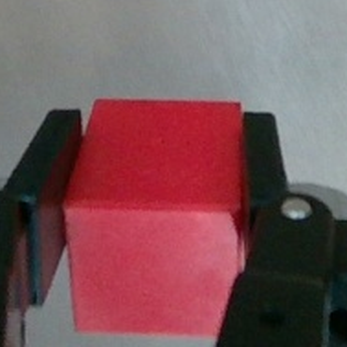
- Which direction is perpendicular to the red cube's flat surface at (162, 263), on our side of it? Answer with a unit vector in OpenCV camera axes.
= [-0.10, 0.60, -0.80]
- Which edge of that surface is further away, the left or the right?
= left
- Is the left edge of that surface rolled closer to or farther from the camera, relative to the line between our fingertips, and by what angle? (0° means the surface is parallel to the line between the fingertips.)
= 4 degrees farther
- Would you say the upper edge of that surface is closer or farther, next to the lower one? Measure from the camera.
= closer
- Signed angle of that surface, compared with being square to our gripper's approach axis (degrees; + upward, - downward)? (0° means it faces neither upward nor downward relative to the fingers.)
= -12
